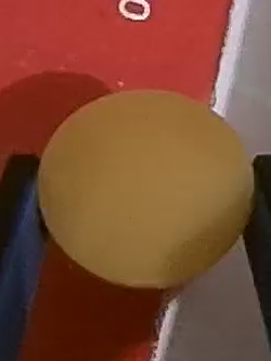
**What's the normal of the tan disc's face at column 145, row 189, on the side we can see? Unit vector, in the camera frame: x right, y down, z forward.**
[-0.02, -0.21, -0.98]

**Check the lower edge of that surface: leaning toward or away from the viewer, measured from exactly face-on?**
Toward.

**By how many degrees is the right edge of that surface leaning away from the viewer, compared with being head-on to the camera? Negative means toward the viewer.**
0

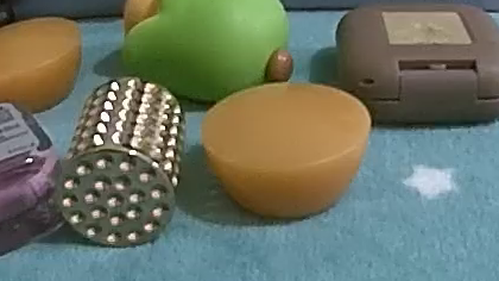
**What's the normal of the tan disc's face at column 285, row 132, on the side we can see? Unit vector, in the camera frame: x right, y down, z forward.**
[-0.07, -0.81, -0.58]

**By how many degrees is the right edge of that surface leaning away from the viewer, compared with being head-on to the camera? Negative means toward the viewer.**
-4

